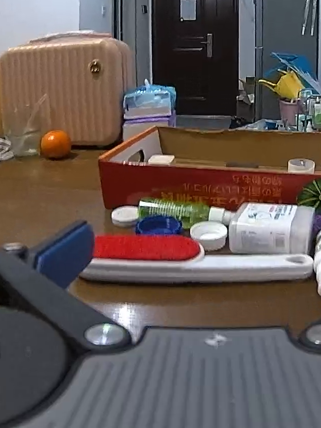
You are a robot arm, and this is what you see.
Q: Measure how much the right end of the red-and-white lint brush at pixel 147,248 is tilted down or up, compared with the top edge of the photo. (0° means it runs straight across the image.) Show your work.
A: Ends: right 201,248; left 93,246
Result: Down by 1°.
